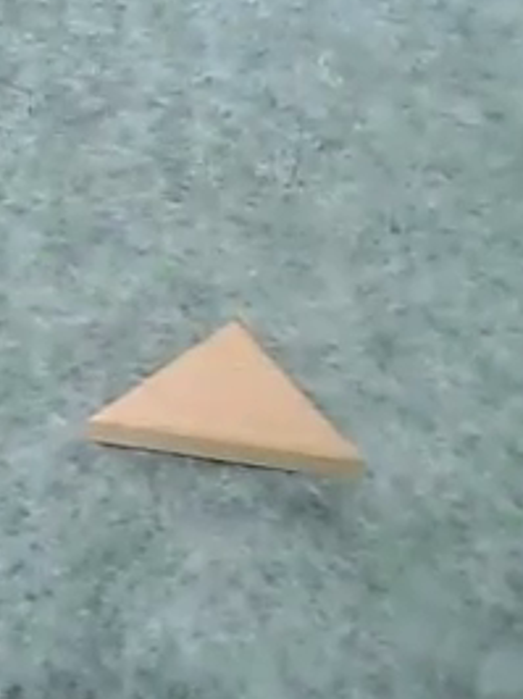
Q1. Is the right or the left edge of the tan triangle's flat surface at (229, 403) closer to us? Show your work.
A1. Normal (right, down, forward): x=0.24, y=-0.55, z=-0.80
Result: Left

